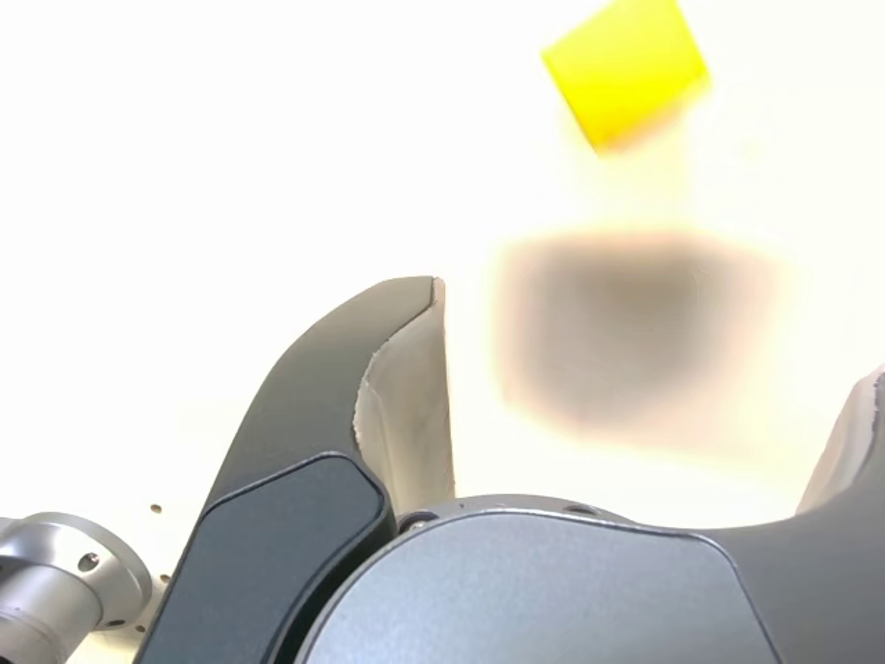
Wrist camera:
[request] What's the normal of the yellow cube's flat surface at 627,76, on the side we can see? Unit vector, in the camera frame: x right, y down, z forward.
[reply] [-0.15, 0.39, -0.91]
